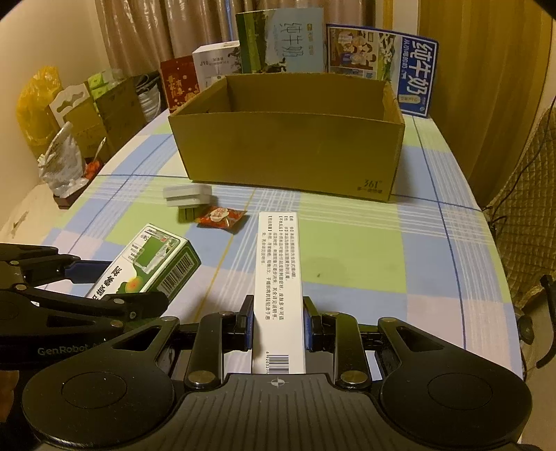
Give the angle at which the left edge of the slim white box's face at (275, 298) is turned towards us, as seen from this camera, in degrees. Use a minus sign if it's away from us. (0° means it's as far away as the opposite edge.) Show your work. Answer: Normal (right, down, forward): [-0.02, -0.62, -0.78]
Result: -2
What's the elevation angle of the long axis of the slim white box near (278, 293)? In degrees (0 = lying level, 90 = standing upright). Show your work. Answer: Ends: upper (278, 211); lower (279, 374)
Axis, lower to upper (right, down, forward): [-0.01, -0.78, 0.62]
Up: [-0.08, -0.68, -0.73]
Result: 5°
